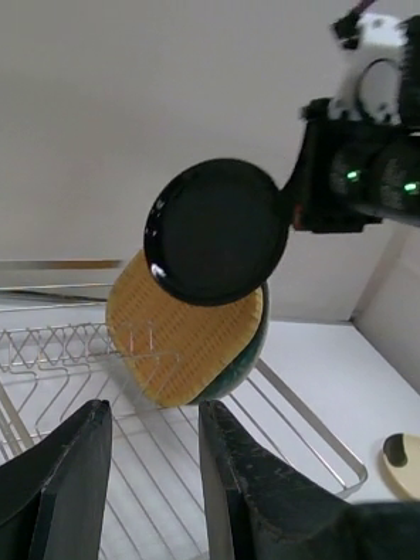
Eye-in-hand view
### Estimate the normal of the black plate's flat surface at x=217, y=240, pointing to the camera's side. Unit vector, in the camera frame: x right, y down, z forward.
(-0.29, -0.24, -0.93)

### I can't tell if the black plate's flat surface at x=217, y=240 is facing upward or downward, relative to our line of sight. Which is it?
Up

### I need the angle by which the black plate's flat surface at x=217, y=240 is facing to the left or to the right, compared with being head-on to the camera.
Left by 17 degrees

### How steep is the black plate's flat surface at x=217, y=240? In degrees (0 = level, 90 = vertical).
61 degrees

